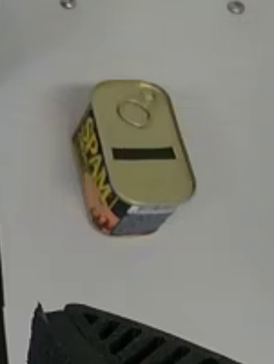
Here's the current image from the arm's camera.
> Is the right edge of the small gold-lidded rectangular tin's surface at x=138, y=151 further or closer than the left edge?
further
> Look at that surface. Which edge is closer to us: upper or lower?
lower
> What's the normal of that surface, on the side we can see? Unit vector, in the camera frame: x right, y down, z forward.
[0.34, -0.54, -0.77]
